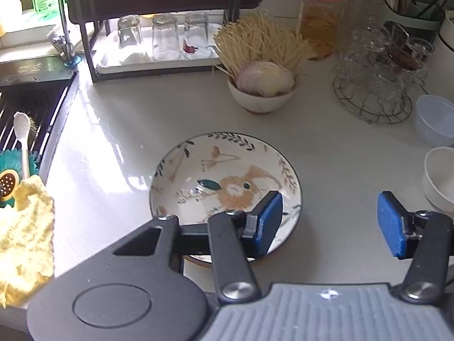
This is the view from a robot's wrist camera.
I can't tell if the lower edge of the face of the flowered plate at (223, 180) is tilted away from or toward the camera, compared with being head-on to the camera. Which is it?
toward
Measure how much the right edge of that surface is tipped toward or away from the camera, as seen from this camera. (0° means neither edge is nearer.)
toward by 5°
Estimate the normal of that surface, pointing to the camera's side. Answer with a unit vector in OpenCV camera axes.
x=-0.06, y=-0.58, z=-0.81
